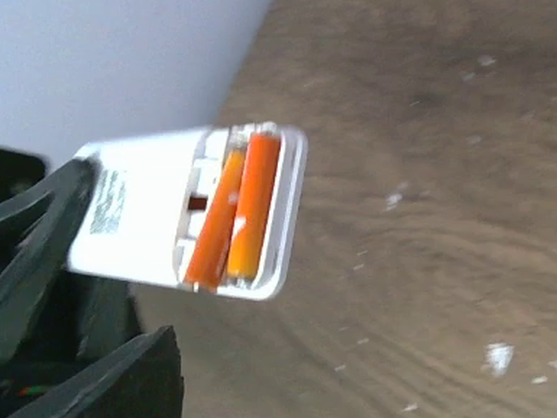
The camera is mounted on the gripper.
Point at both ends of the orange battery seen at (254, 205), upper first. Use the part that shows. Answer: (266, 133) and (241, 279)
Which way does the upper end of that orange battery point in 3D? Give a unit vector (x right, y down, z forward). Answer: (0.15, -0.99, 0.06)
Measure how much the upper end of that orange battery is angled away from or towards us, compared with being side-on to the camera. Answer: 4° away from us.
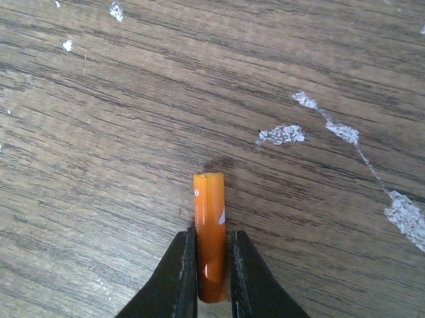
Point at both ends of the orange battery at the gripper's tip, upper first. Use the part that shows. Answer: (209, 172) and (213, 302)
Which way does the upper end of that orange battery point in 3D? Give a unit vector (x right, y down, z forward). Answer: (-0.03, -1.00, -0.07)
